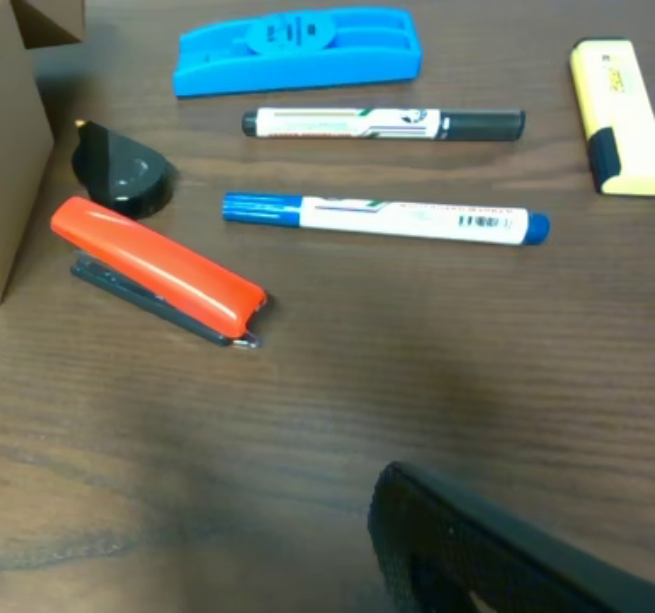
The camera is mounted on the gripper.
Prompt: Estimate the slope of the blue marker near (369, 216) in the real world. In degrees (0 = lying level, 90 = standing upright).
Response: 1 degree

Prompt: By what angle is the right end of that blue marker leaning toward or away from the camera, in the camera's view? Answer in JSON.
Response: {"direction": "away", "degrees": 3}

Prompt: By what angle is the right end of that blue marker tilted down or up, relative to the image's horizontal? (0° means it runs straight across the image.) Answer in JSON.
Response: {"direction": "down", "degrees": 4}

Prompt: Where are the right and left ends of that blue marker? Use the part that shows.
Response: (549, 230) and (223, 206)

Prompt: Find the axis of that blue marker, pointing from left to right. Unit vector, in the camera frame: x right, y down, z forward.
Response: [0.99, 0.14, 0.01]

